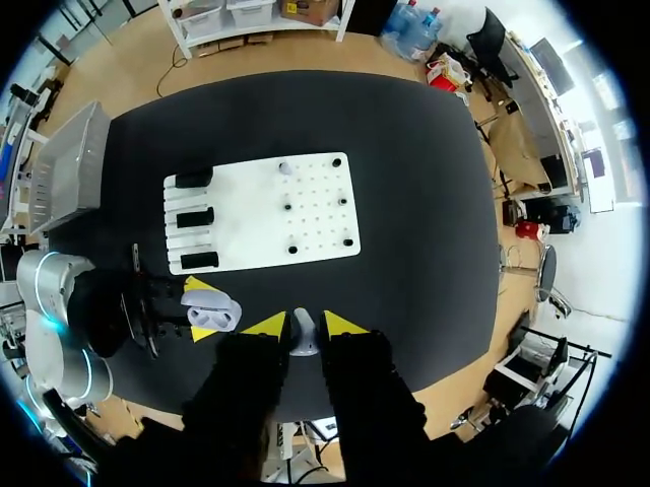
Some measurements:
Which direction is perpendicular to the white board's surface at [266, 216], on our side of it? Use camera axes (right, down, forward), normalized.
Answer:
(0.17, 0.03, -0.99)
